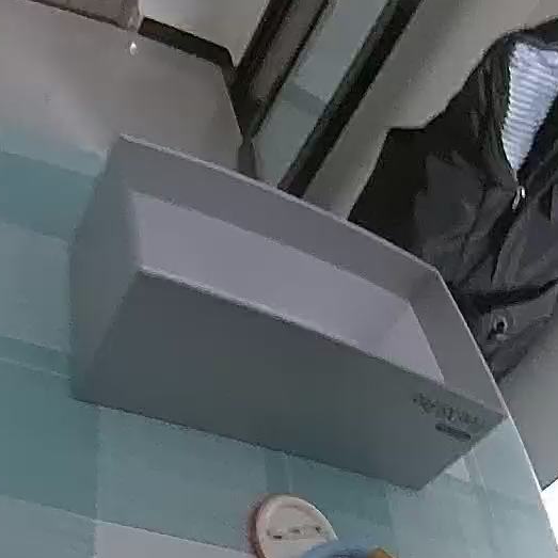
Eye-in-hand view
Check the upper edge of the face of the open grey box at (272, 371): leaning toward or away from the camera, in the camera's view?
toward the camera

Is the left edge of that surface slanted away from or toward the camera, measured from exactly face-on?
toward the camera

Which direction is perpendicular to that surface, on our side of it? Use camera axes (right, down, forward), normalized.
(0.21, 0.62, -0.76)

